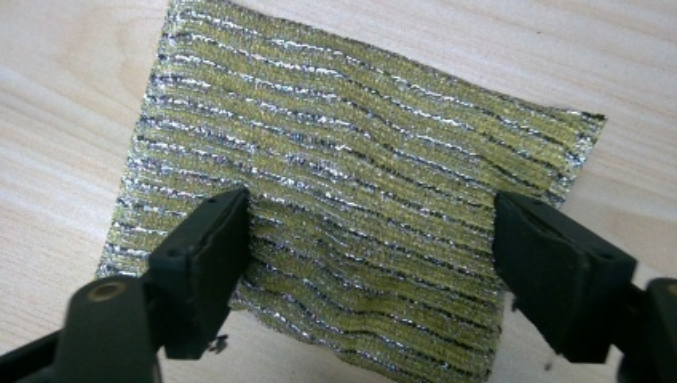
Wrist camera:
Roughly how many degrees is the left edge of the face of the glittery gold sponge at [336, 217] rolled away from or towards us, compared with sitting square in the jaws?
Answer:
away from us by 3°
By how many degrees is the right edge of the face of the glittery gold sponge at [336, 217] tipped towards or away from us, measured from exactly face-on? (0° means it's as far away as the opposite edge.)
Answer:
towards us by 3°
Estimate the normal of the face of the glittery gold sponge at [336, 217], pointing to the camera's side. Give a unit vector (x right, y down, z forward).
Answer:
(-0.04, -0.03, -1.00)
